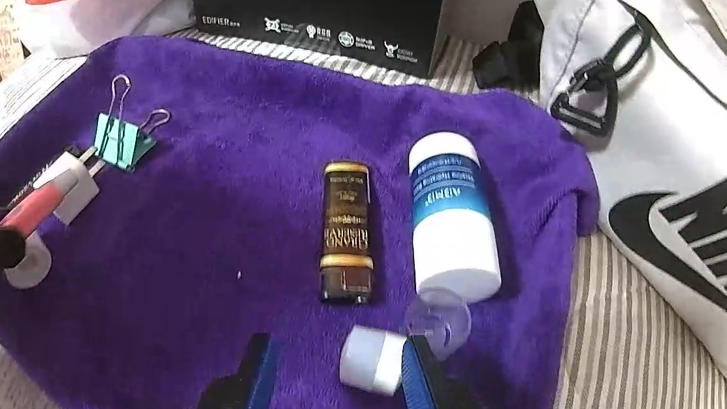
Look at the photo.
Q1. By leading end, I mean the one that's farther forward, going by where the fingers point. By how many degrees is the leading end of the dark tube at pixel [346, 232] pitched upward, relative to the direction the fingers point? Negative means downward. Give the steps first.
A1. Ends: upper [346, 161]; lower [346, 303]
Axis, lower to upper (right, down, forward): [-0.03, -0.78, 0.62]
Fingers: [-0.06, -0.16, 0.99]
Result: 42

